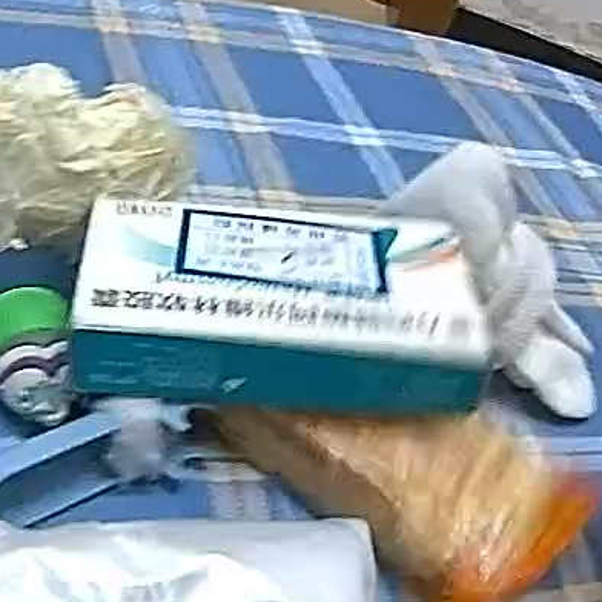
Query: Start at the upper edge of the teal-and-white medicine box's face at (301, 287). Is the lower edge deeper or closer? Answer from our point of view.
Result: Closer.
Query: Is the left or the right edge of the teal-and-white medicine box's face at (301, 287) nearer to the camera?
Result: Left.
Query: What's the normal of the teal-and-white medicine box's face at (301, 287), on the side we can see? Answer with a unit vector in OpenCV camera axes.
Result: [0.20, -0.66, -0.73]
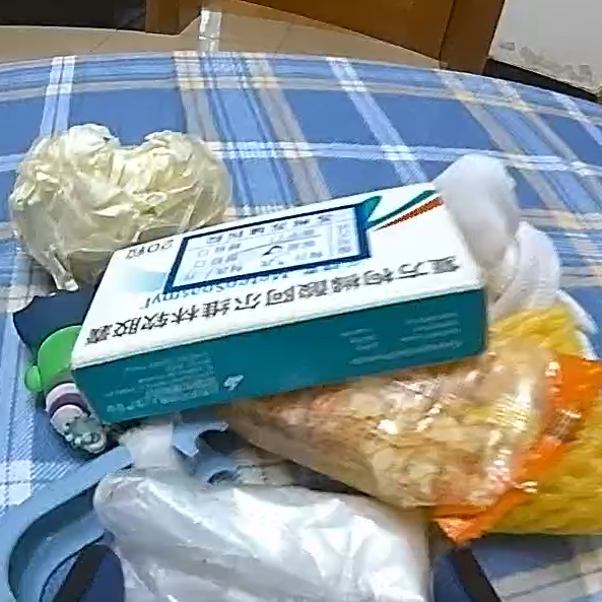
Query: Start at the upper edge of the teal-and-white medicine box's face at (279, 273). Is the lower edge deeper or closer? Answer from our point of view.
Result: Closer.
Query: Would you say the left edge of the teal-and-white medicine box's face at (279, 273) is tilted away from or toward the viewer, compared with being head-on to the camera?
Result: Away.
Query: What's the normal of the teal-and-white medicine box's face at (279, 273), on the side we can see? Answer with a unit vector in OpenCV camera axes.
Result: [-0.21, -0.80, -0.56]
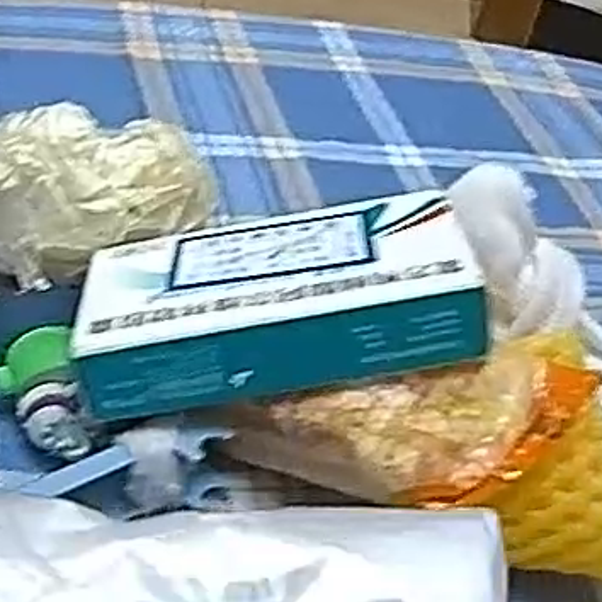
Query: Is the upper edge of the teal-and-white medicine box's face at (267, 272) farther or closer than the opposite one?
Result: Farther.
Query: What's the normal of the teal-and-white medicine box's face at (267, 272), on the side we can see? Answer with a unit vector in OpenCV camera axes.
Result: [-0.15, -0.85, -0.50]
